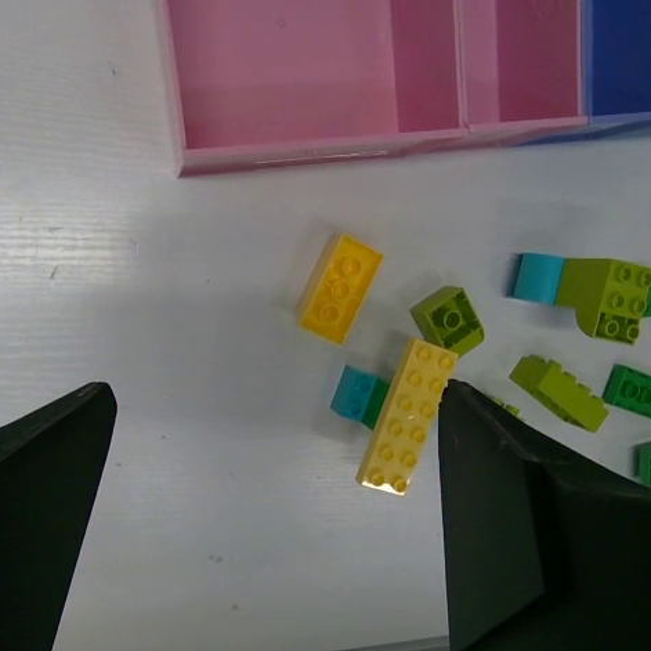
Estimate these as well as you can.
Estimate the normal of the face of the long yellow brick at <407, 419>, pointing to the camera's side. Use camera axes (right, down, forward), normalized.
[0.26, 0.09, -0.96]
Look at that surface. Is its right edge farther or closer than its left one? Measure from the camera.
Farther.
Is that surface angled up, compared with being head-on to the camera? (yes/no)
No.
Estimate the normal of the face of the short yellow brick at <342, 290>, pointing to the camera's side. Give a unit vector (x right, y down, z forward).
[0.29, 0.10, -0.95]
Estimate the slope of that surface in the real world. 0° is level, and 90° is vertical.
2 degrees.
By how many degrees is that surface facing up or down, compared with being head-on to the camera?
3 degrees down.
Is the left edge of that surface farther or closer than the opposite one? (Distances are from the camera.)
Closer.
